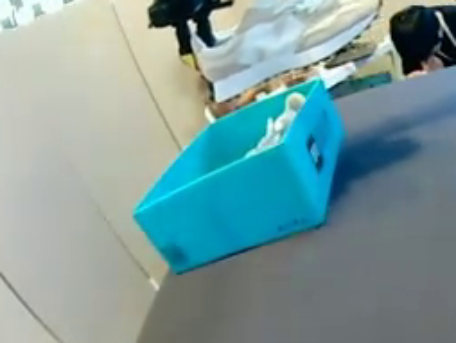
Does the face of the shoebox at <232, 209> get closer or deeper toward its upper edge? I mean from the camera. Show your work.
Normal (right, down, forward): x=-0.29, y=0.48, z=-0.82
Result: closer
